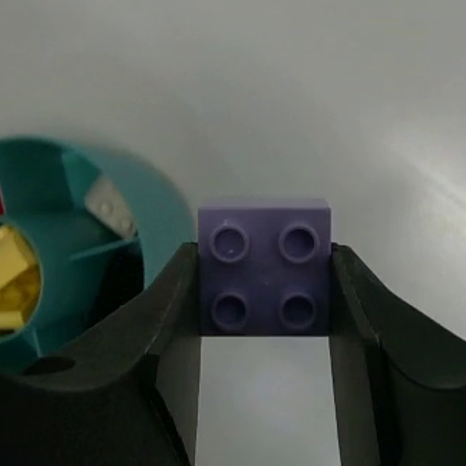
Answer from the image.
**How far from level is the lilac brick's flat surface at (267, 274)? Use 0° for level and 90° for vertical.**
12°

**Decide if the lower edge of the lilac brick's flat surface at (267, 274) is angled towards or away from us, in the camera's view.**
away

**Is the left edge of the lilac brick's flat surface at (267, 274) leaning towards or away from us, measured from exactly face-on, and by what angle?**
away by 1°

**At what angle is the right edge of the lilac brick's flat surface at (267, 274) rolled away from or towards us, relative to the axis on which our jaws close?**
0°

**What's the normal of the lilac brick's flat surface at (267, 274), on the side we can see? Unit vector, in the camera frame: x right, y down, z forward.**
x=-0.07, y=0.13, z=-0.99

